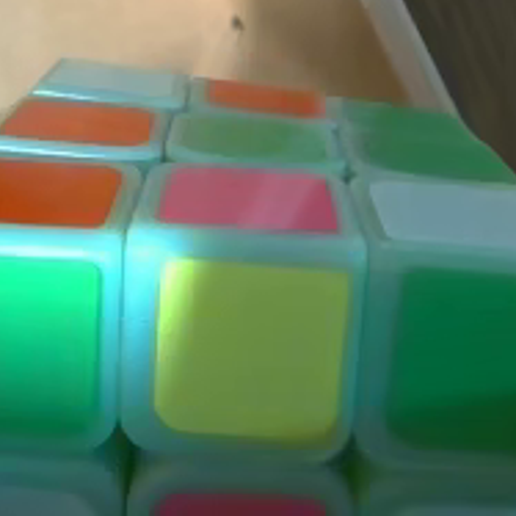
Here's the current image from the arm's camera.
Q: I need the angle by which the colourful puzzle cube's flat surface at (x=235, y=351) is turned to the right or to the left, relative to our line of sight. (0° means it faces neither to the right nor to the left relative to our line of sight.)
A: Right by 3 degrees
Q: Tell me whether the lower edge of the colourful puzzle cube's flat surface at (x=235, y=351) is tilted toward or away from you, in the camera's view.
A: Away
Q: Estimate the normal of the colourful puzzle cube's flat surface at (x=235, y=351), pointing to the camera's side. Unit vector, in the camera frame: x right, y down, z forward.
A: (0.06, 0.38, -0.92)
